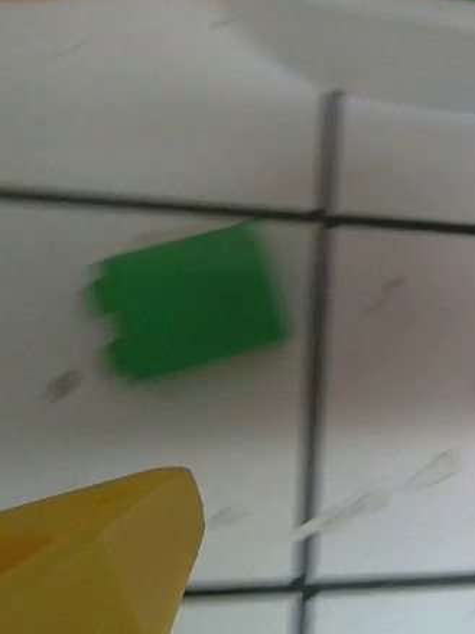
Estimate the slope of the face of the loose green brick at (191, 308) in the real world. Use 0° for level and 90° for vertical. 1 deg
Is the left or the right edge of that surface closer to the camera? right
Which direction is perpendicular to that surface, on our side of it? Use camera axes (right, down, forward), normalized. [-0.17, -0.10, -0.98]
